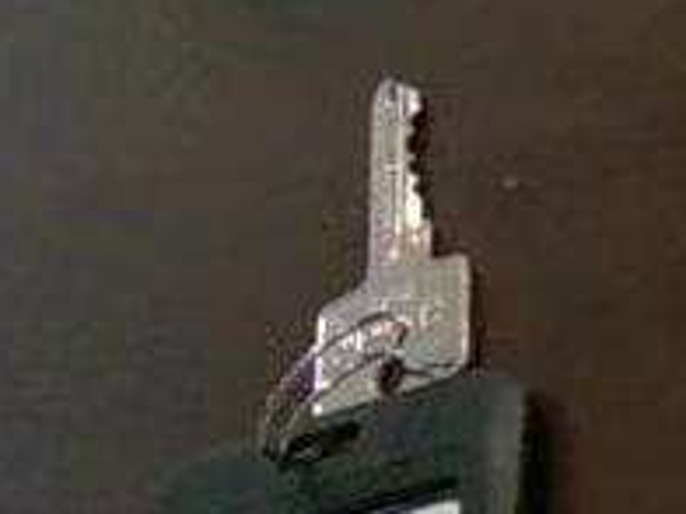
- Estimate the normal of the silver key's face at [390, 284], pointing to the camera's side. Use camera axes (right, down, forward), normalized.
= [-0.72, -0.46, -0.53]
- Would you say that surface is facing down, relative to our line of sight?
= no
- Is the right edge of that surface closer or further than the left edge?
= closer
